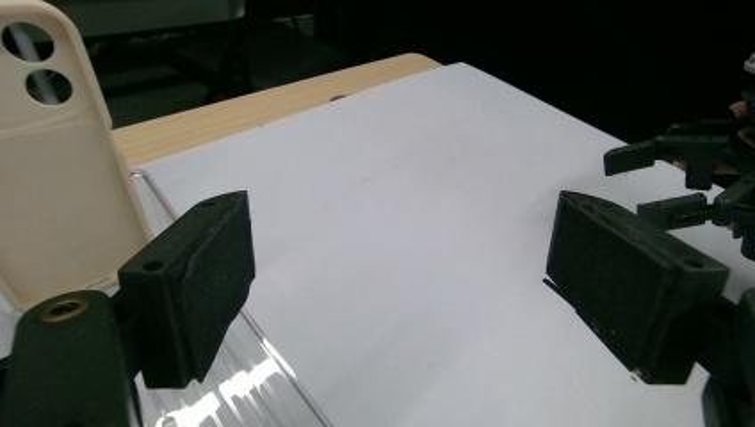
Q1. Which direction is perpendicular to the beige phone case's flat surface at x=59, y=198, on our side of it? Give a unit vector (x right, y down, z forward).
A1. x=0.62, y=0.54, z=-0.57

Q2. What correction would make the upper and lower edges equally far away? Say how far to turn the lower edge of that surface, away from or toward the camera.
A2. Turn it 31 degrees toward the camera.

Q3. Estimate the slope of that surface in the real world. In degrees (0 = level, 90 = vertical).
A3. 83 degrees.

